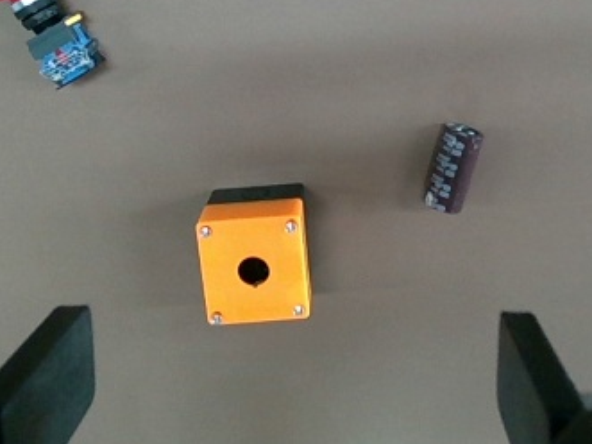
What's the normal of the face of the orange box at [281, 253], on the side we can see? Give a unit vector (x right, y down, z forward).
[-0.06, 0.40, -0.92]
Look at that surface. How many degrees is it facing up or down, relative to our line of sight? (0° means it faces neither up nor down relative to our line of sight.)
down by 26 degrees
